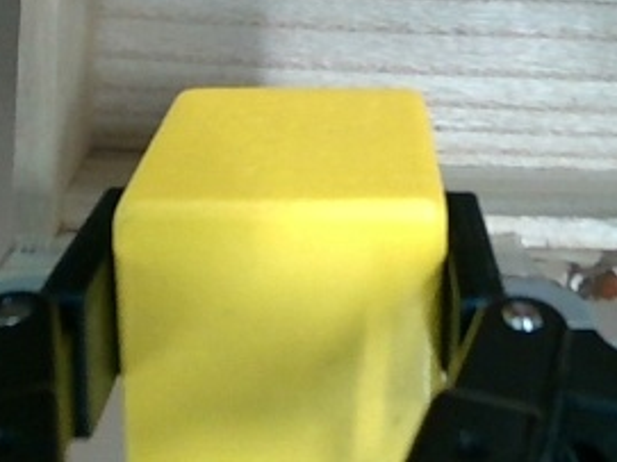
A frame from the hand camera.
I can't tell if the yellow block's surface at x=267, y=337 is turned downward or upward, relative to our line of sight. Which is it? Down
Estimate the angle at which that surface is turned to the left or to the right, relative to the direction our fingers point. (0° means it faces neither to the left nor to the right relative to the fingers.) 0 degrees
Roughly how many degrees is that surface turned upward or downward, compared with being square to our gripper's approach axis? Down by 3 degrees
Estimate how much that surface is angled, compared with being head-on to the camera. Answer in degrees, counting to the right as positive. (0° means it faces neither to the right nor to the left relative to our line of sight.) -5
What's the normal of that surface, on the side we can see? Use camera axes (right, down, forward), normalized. x=-0.03, y=0.49, z=-0.87
